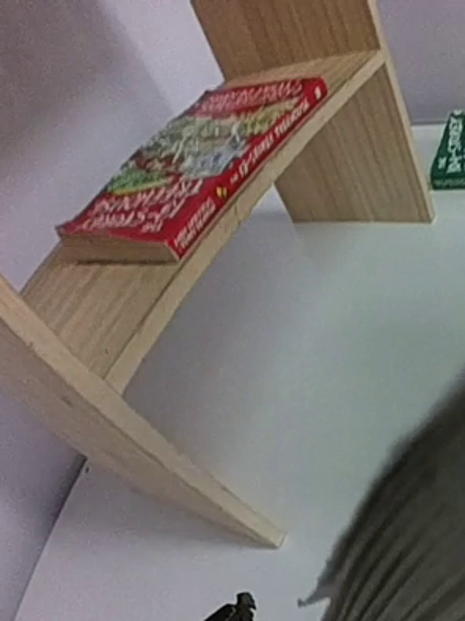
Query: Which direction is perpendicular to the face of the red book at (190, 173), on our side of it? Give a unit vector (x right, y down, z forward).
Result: [-0.45, -0.66, -0.60]
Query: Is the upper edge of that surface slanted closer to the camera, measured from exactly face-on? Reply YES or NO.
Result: NO
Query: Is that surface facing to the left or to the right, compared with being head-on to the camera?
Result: to the left
